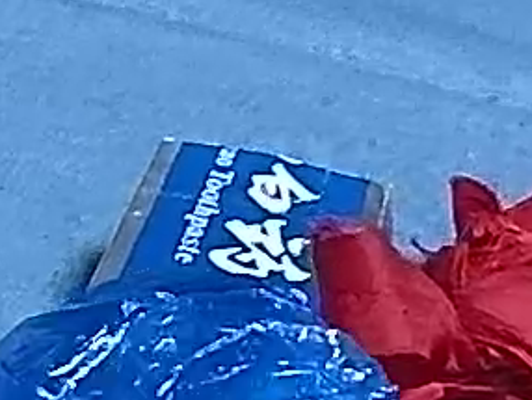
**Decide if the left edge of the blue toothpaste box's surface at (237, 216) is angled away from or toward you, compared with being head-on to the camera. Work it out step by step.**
Normal (right, down, forward): x=0.20, y=-0.76, z=-0.62
Result: Toward.

